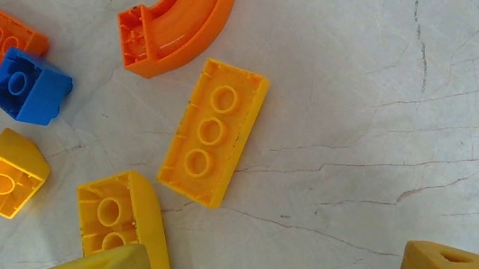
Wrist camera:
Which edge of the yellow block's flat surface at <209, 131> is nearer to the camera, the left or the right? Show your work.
Normal (right, down, forward): x=-0.38, y=-0.13, z=-0.92
Result: Right.
